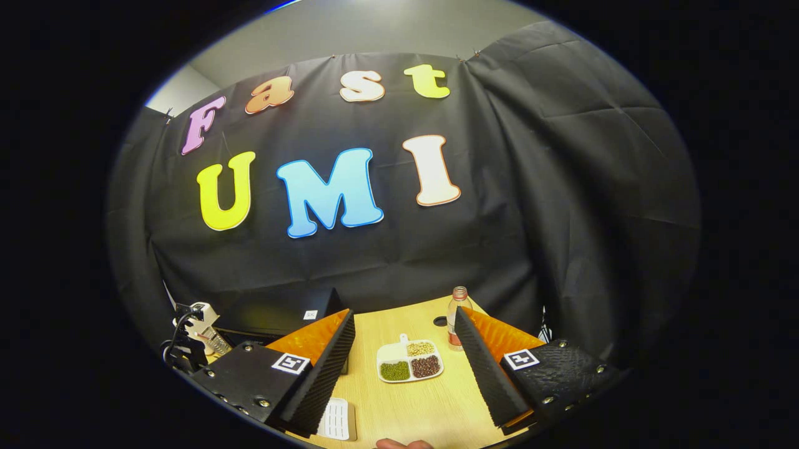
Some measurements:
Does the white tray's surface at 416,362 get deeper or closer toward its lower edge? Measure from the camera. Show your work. Normal (right, down, forward): [-0.17, -0.96, -0.22]
Result: Closer
